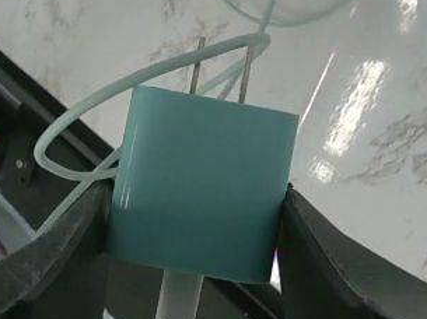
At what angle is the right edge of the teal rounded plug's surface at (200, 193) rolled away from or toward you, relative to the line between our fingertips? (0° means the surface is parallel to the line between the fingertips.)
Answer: 2 degrees away
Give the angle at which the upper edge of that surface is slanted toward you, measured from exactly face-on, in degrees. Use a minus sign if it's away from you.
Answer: 5
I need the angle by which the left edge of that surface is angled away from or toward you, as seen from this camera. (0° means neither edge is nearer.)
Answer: 2 degrees toward
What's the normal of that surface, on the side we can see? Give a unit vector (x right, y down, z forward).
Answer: (0.05, 0.03, -1.00)
